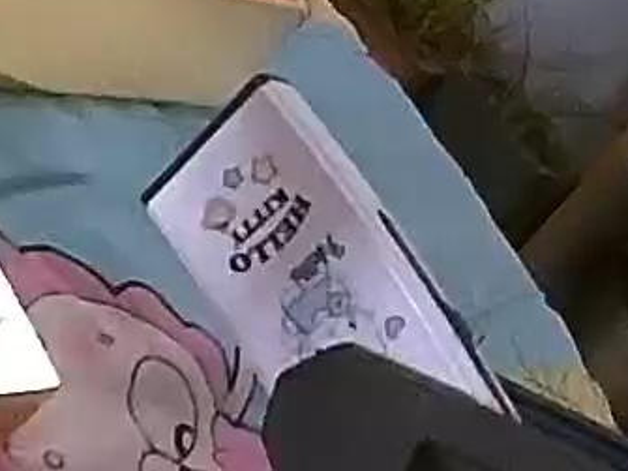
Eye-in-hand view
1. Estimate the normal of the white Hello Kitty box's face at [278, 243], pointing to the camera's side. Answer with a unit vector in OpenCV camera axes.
[-0.28, 0.04, -0.96]
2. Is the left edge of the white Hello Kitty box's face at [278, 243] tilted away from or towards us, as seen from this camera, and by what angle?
away by 18°
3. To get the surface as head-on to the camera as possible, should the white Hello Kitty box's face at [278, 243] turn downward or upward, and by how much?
turn it up by 3°
